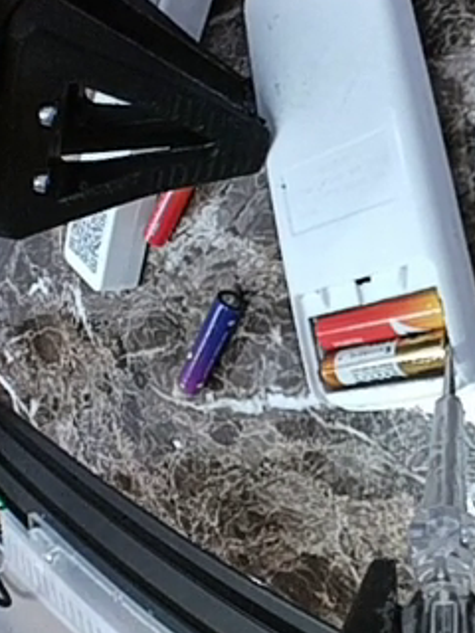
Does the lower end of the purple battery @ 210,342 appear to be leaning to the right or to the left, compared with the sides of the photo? to the left
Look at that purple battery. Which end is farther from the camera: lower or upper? the lower end
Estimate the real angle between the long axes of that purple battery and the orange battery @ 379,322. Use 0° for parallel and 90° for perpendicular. 38 deg
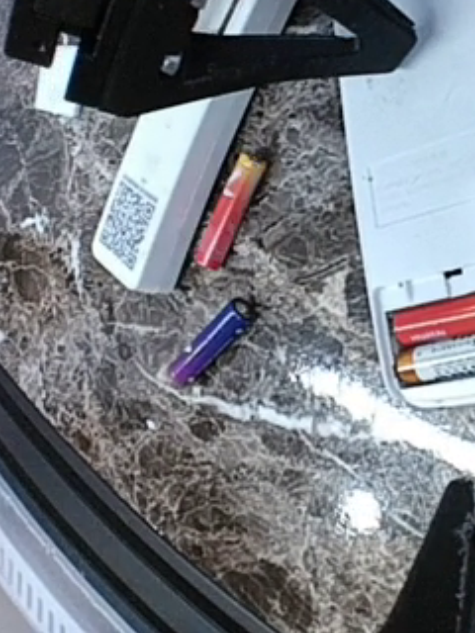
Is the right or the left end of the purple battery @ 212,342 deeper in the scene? the left end
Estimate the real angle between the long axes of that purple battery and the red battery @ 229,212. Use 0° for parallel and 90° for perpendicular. 23 deg
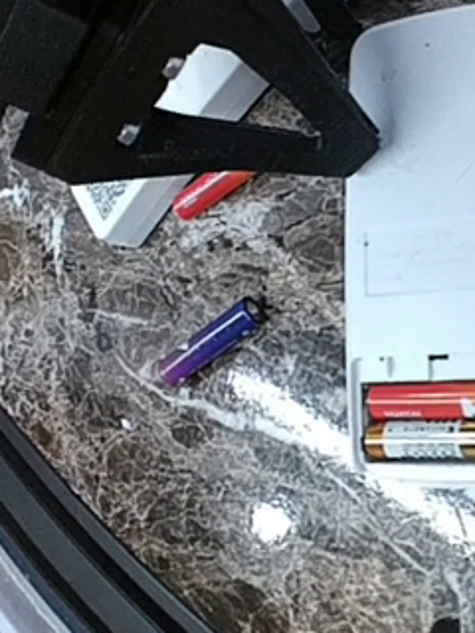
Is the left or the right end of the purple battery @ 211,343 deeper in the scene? the left end
